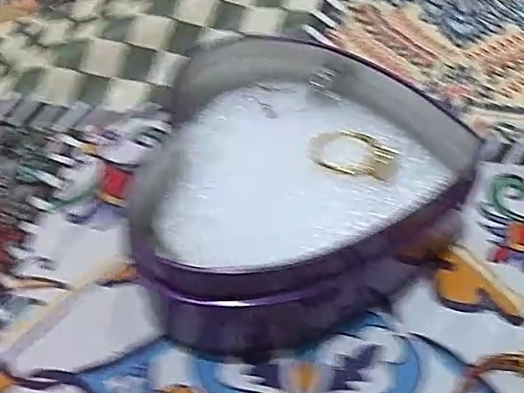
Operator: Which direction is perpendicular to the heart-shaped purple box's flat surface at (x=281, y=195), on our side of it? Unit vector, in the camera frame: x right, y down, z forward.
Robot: x=-0.08, y=-0.72, z=-0.68
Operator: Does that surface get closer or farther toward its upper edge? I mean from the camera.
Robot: farther
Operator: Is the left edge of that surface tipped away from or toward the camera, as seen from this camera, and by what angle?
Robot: 5 degrees away
